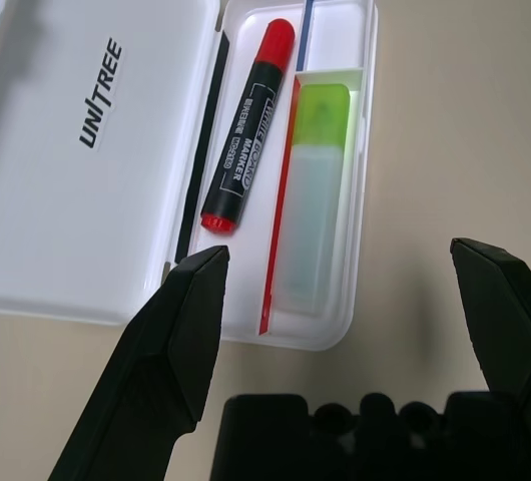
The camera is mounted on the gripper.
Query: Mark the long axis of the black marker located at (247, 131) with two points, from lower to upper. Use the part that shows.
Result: (215, 232) and (284, 20)
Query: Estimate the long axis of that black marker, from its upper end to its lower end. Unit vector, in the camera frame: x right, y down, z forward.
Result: [-0.27, 0.94, -0.21]
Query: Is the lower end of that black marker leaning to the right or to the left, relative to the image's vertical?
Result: Left
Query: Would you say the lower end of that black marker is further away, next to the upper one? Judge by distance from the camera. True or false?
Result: False
